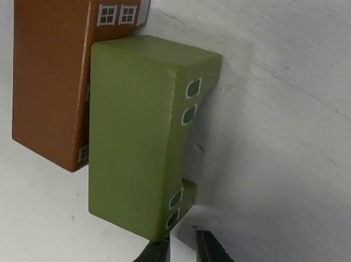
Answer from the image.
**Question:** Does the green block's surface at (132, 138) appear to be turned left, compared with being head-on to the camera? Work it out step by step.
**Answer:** Normal (right, down, forward): [-0.45, 0.25, -0.86]
Result: Yep.

